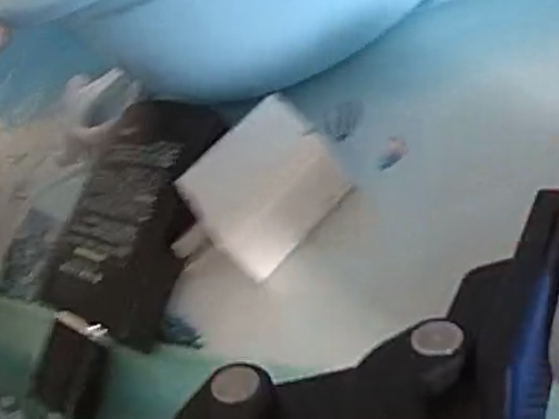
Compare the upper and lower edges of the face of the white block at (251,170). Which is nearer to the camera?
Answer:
The lower edge.
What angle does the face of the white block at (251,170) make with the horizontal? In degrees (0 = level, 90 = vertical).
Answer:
2°.
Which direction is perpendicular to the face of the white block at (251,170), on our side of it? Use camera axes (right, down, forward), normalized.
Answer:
(-0.51, -0.54, -0.67)
